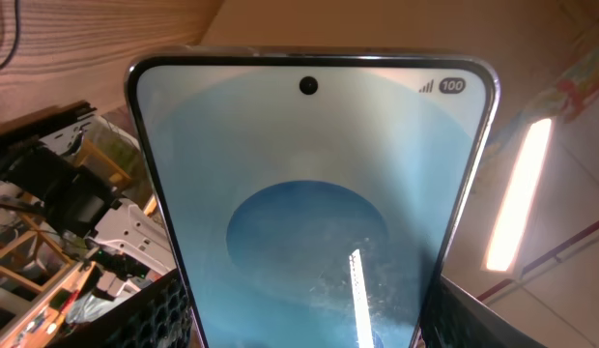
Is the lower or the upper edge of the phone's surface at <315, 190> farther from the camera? lower
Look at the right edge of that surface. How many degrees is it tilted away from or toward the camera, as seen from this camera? toward by 2 degrees
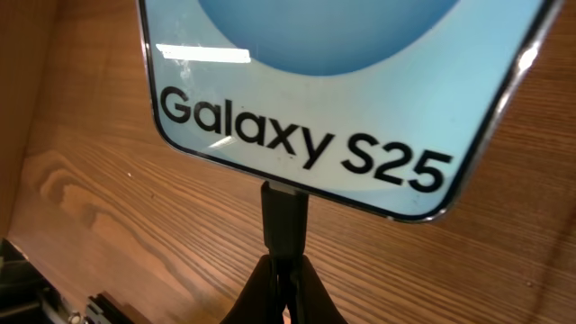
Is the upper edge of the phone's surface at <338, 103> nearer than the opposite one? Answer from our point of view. yes
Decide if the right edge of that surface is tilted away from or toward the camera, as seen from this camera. toward
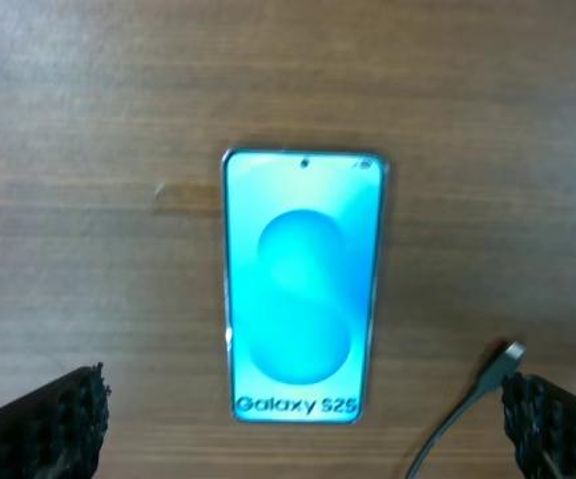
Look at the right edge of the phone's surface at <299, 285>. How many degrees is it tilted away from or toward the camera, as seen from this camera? 0 degrees
